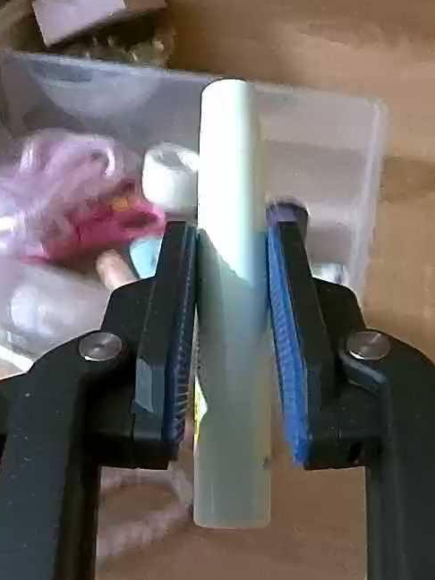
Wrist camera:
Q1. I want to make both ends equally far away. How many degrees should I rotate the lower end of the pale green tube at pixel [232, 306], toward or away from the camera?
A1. turn it away from the camera by 18 deg

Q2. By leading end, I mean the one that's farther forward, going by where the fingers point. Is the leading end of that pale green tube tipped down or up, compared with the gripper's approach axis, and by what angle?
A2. up by 39 deg

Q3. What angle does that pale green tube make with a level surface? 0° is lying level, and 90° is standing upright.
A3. 22 deg

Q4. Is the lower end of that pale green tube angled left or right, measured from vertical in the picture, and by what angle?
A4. right by 1 deg

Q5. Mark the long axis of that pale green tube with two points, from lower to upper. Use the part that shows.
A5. [233, 527] and [229, 80]

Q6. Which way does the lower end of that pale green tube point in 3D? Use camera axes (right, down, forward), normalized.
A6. (0.00, 0.96, -0.30)

